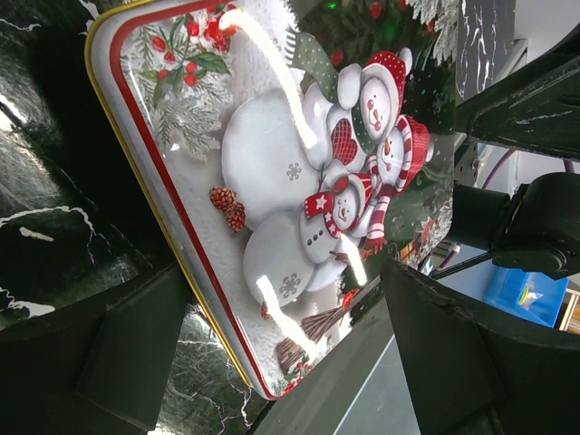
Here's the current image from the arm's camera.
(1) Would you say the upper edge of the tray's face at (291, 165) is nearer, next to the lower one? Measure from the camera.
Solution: Yes.
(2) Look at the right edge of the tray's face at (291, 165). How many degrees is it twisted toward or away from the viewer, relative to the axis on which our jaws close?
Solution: Away by 39°.
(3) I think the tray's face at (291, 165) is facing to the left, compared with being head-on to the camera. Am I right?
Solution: No.
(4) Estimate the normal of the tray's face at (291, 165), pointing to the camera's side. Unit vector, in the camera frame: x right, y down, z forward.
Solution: (0.62, 0.25, -0.74)
